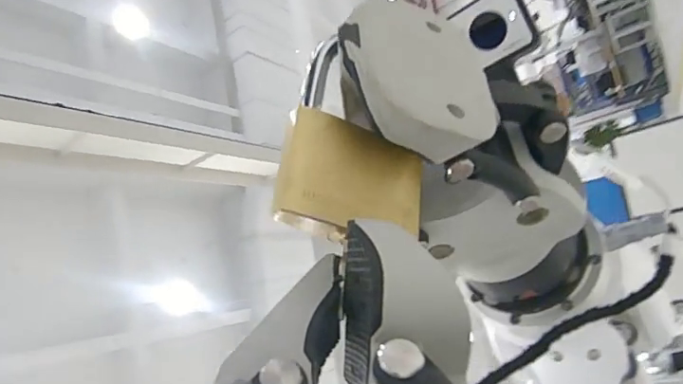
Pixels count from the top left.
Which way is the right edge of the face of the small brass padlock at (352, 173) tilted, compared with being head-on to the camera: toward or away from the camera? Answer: away from the camera
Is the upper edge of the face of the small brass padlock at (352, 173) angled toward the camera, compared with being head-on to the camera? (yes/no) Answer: no
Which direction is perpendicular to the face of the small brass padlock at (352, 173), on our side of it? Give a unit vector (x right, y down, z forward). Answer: [0.40, -0.40, -0.82]
